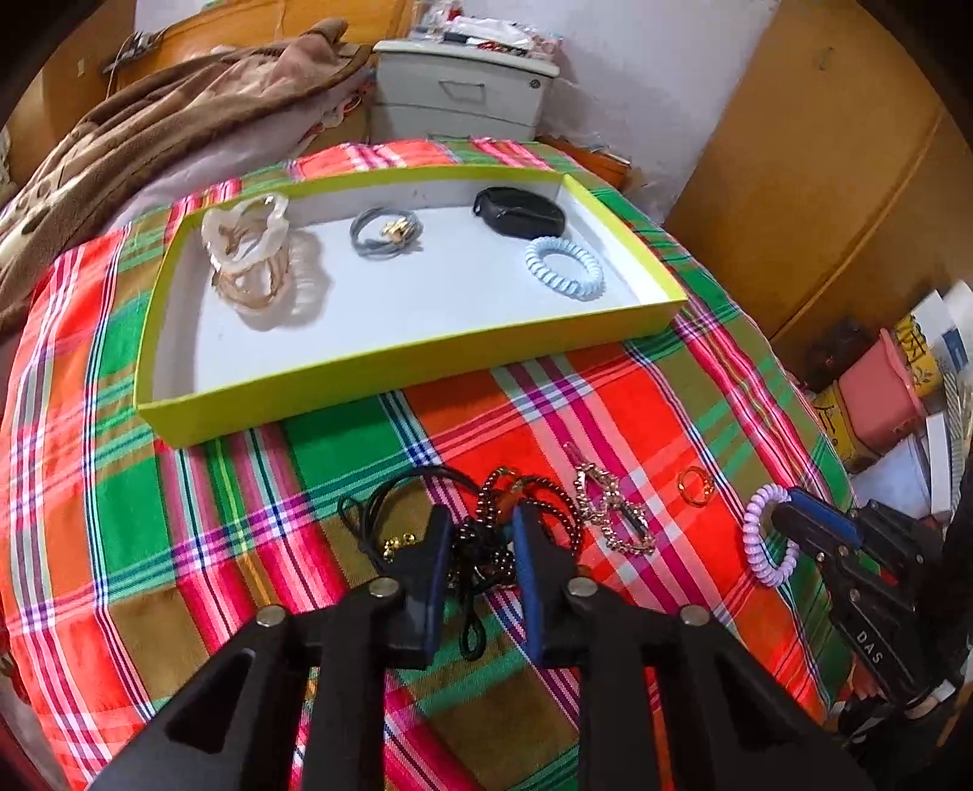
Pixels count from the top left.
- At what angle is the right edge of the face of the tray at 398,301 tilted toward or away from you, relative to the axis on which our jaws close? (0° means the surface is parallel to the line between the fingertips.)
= 11 degrees away from me
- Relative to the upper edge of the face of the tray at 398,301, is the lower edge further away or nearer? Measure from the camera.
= nearer
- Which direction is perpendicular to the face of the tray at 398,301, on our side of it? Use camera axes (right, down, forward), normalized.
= x=0.22, y=-0.52, z=-0.82
